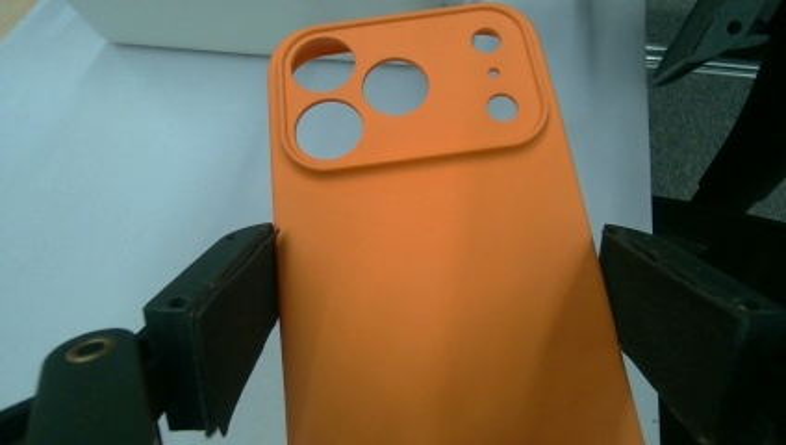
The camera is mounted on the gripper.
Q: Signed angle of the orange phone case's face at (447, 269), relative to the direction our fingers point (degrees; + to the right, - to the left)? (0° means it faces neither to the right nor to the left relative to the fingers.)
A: -2
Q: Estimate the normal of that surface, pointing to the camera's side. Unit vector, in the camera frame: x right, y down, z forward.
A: [-0.03, -0.25, -0.97]
